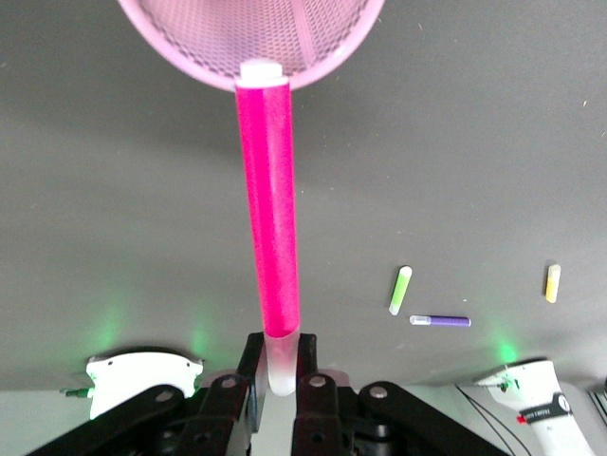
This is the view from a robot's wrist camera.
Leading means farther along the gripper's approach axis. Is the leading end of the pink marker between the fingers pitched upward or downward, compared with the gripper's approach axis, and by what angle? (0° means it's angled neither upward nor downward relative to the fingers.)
60° downward
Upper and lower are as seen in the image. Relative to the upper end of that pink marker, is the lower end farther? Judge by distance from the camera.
yep
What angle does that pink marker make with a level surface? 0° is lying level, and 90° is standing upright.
19°
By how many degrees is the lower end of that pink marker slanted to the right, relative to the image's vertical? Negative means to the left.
5
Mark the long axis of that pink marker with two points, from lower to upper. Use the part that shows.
(289, 394) and (258, 59)
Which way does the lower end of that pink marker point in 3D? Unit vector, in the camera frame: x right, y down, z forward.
(0.03, 0.83, 0.56)
